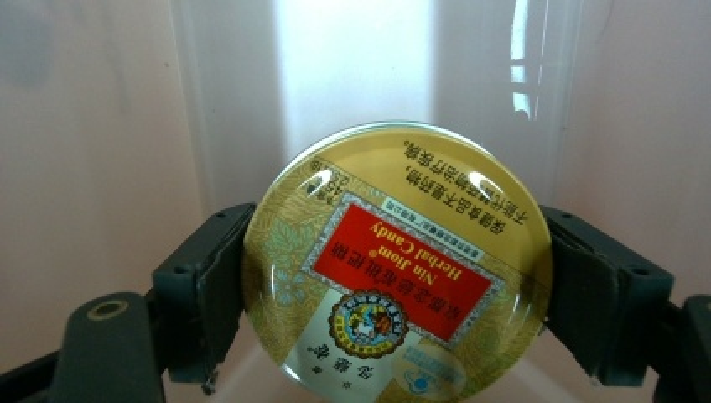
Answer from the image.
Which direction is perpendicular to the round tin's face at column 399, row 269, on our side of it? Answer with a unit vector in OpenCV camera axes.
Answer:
(-0.04, 0.20, -0.98)
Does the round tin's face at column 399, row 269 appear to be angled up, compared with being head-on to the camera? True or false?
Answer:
false
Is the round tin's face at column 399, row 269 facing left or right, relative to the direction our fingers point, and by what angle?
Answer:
left by 2°
